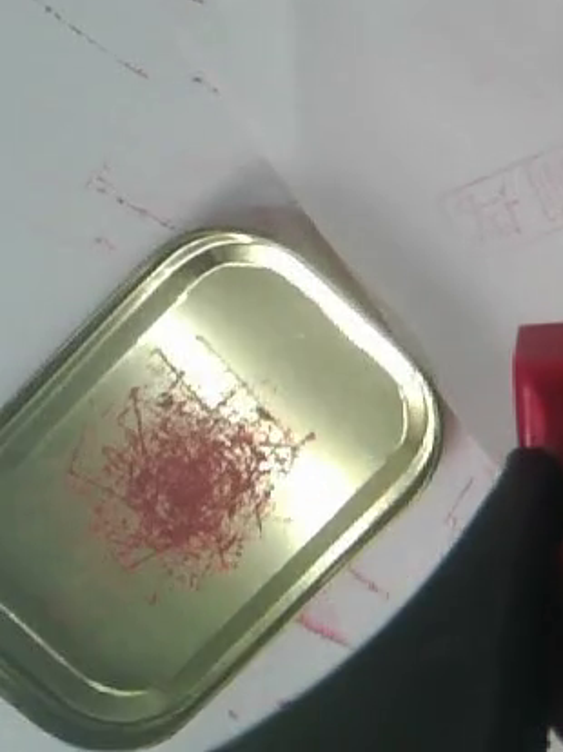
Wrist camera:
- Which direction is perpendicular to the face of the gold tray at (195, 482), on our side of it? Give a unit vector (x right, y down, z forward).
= x=-0.27, y=0.22, z=-0.94
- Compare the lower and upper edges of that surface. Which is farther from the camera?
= the lower edge
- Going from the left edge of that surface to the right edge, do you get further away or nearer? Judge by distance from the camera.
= nearer
